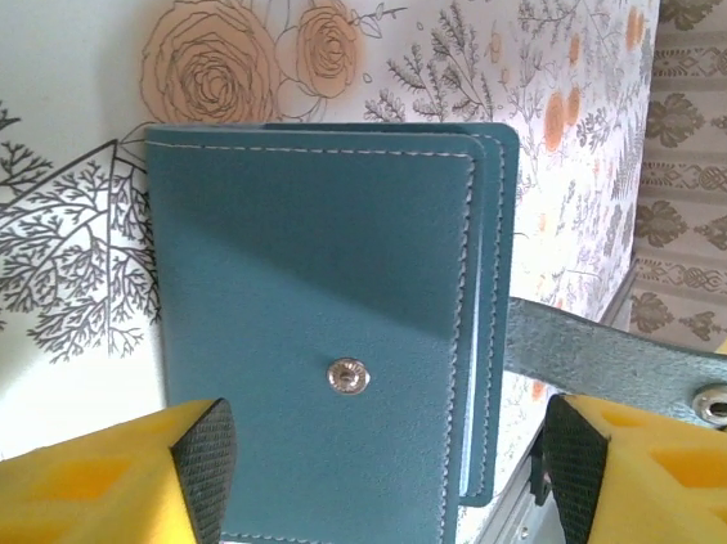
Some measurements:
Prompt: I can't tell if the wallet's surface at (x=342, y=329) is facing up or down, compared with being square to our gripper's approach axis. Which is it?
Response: up

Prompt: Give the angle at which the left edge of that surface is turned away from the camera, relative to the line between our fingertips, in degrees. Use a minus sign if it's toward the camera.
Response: 7

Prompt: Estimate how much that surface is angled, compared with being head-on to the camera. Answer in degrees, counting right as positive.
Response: -13

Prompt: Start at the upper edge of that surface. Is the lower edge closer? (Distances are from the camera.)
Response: no

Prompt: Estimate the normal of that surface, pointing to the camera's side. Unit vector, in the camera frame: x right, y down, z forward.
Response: (-0.17, 0.33, -0.93)

